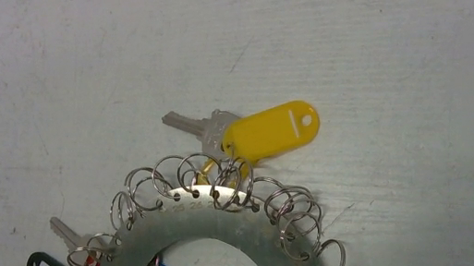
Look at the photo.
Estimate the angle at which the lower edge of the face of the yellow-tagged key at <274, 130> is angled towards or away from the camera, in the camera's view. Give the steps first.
Normal (right, down, forward): [-0.37, -0.16, -0.92]
Result: Towards the camera by 10 degrees.
